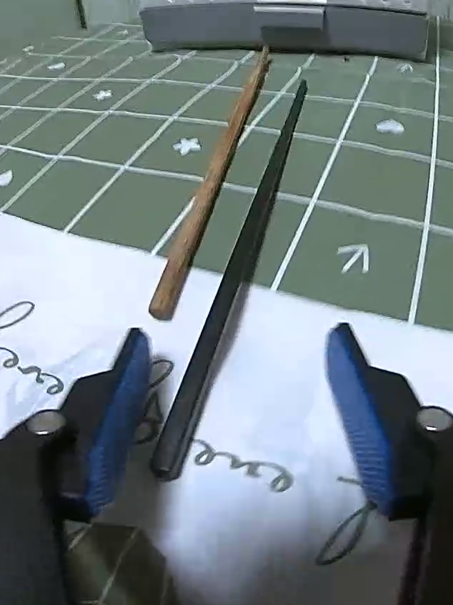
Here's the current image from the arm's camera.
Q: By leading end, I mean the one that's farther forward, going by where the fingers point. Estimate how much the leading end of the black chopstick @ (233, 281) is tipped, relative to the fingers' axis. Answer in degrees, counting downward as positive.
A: -27
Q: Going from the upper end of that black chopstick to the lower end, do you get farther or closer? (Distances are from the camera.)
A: Closer
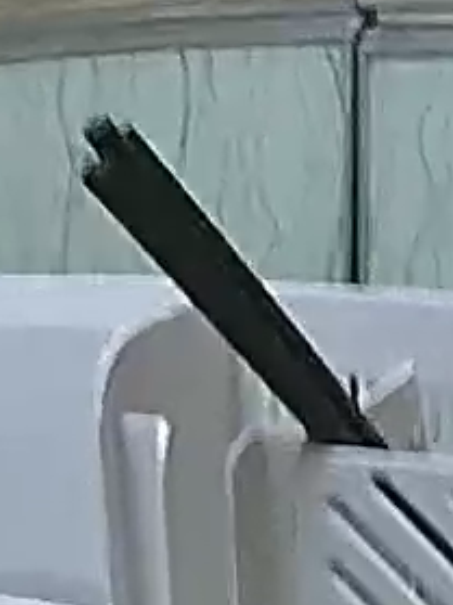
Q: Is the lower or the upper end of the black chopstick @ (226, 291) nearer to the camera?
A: Upper
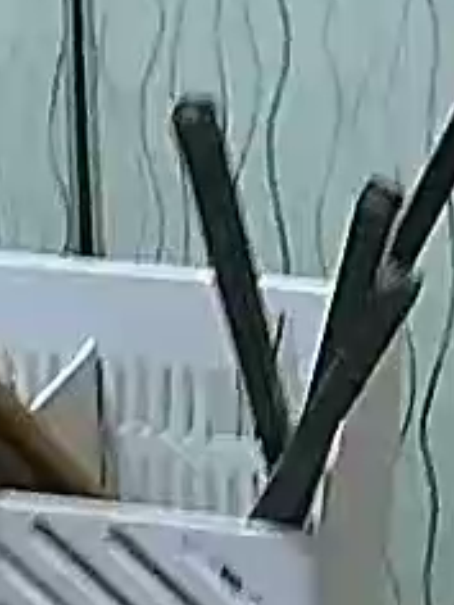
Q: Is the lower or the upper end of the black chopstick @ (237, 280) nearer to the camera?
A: Upper
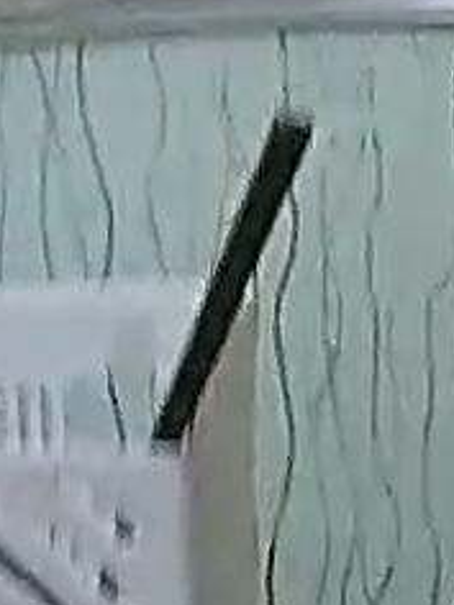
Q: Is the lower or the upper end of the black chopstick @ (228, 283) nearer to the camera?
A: Upper
